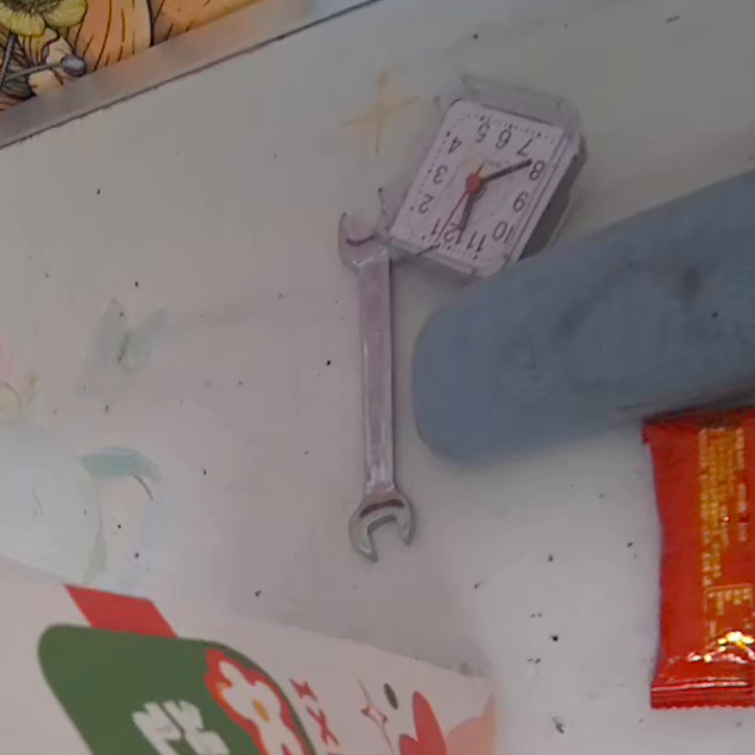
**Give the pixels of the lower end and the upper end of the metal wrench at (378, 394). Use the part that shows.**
(384, 559) and (371, 208)

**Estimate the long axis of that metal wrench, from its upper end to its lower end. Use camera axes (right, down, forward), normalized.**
x=0.08, y=0.87, z=-0.49

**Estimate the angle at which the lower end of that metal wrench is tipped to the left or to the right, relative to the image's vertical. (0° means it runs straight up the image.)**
2 deg right

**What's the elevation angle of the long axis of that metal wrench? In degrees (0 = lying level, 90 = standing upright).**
2 deg

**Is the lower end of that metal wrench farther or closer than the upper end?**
closer

